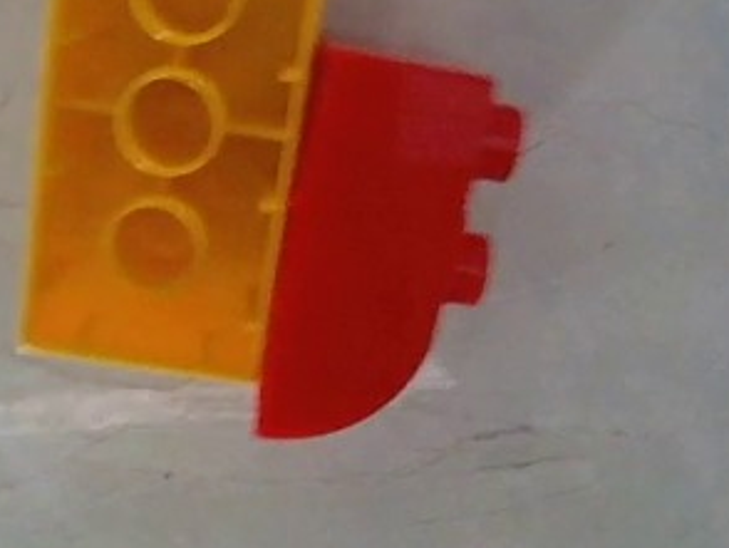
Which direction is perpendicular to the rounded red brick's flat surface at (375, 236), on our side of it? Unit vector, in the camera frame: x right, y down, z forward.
x=0.09, y=0.29, z=-0.95
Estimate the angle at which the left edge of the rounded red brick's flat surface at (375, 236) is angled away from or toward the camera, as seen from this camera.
6 degrees toward the camera
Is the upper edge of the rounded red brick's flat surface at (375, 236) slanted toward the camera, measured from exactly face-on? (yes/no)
yes
